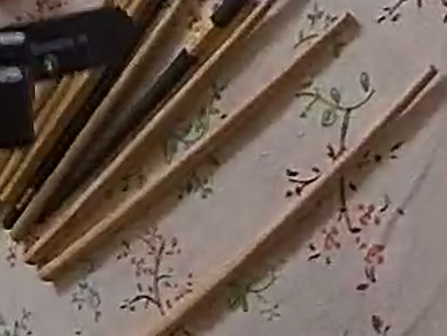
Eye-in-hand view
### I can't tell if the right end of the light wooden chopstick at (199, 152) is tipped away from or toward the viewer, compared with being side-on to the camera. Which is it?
Toward the viewer

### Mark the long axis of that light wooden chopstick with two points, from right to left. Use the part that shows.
(350, 15) and (42, 277)

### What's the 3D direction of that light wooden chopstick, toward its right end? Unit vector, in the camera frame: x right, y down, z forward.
(0.61, -0.54, -0.59)

